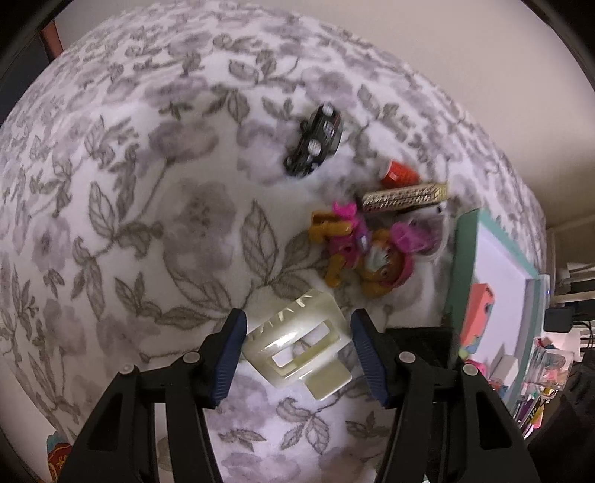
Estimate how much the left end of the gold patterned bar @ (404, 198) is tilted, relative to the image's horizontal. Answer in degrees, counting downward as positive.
9
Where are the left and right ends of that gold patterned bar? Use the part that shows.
(361, 206) and (448, 192)
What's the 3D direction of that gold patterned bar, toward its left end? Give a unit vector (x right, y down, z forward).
x=-0.98, y=0.21, z=0.04
